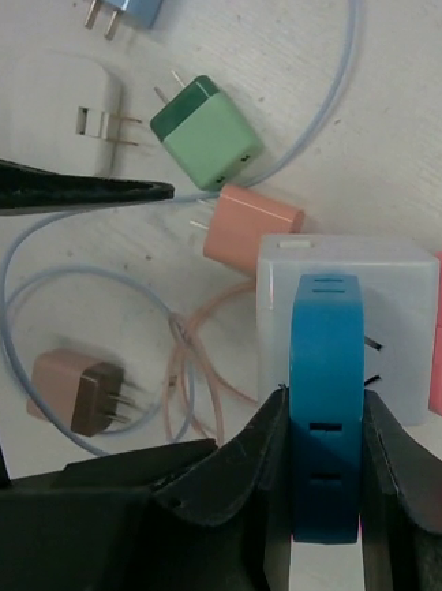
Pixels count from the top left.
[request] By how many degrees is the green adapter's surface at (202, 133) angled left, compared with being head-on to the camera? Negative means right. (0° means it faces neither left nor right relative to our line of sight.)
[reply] 18
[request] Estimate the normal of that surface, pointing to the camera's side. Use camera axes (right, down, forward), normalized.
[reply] (-0.28, 0.15, -0.95)
